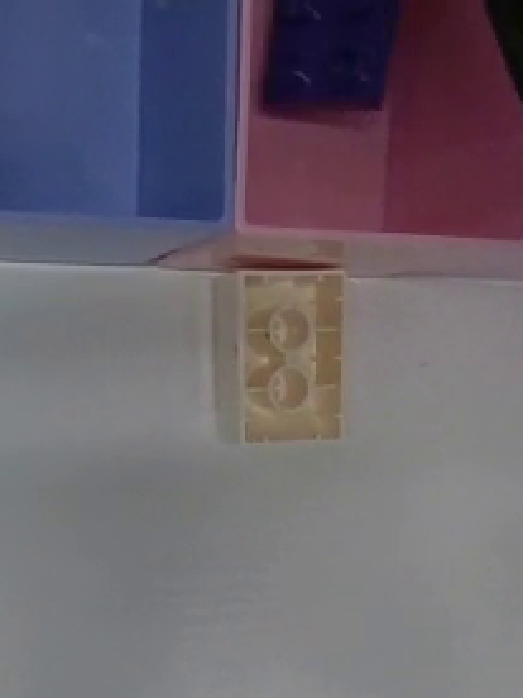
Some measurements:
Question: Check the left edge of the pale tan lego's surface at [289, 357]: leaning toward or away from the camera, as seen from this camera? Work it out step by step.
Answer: Normal (right, down, forward): [0.36, 0.01, -0.93]
Result: toward

